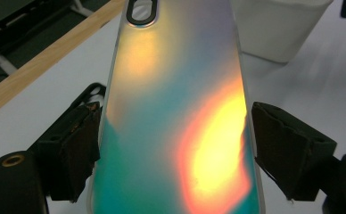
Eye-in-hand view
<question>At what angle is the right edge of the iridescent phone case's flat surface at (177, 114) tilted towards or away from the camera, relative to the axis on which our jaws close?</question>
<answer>2 deg towards</answer>
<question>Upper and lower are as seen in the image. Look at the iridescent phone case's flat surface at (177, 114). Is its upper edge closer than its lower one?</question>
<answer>No</answer>
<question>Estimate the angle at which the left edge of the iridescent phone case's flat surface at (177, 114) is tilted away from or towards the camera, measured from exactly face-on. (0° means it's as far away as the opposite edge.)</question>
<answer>4 deg towards</answer>
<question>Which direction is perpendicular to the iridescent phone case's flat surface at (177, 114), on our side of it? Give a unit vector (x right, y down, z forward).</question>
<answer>[0.05, -0.36, -0.93]</answer>
